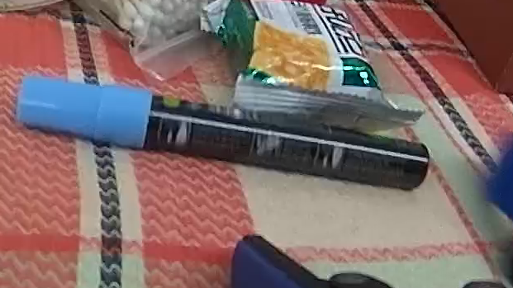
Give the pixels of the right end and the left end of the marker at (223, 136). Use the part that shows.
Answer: (426, 175) and (17, 96)
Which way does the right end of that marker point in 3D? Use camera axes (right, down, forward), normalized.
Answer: [0.95, 0.18, 0.24]
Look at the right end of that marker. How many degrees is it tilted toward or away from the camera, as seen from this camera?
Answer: 12° away.
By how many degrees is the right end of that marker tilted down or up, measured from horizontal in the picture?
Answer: 11° down.
